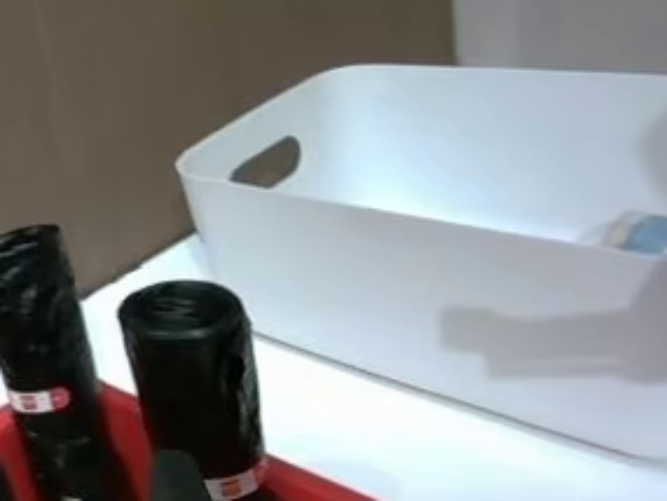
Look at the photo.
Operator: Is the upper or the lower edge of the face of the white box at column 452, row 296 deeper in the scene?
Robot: lower
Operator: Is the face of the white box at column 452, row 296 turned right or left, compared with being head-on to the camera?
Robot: left
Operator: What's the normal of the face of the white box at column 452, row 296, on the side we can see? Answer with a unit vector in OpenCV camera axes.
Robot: x=-0.55, y=0.52, z=-0.66
